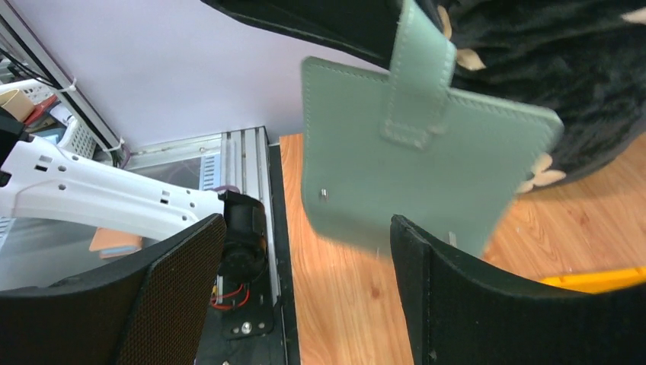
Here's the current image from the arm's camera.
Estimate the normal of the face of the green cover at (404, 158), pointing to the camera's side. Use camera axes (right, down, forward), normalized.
[-0.48, 0.58, -0.66]
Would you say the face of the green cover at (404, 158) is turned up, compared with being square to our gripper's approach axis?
Yes
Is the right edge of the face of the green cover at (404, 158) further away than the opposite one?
No
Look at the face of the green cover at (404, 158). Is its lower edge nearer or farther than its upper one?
Farther
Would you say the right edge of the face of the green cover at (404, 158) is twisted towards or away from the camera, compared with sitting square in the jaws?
Towards the camera
